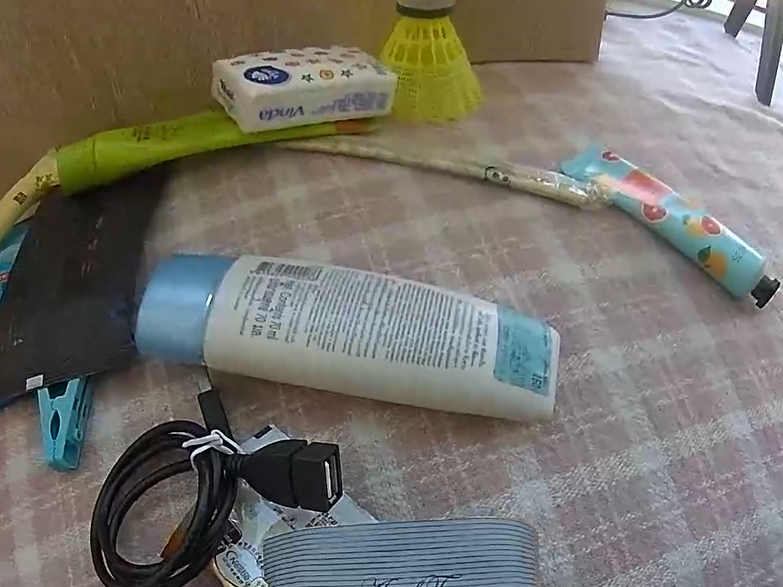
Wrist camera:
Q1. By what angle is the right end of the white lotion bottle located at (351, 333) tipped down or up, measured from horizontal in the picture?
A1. 11° down

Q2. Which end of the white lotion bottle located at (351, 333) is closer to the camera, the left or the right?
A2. the right end

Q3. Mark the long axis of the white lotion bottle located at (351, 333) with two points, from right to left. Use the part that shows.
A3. (560, 382) and (139, 303)

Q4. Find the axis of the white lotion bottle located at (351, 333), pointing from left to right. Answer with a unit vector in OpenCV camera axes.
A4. [0.98, 0.20, -0.07]

